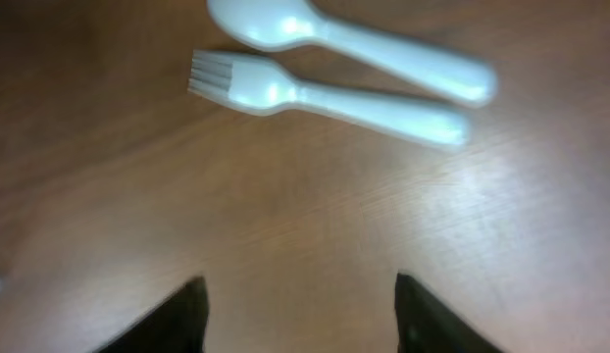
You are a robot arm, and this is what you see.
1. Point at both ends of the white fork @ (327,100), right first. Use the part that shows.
(470,129) and (190,74)
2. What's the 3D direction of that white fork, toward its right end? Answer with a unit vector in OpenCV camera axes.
(0.98, 0.16, 0.14)
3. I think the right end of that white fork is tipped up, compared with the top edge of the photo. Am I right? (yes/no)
No.
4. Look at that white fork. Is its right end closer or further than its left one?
Further.
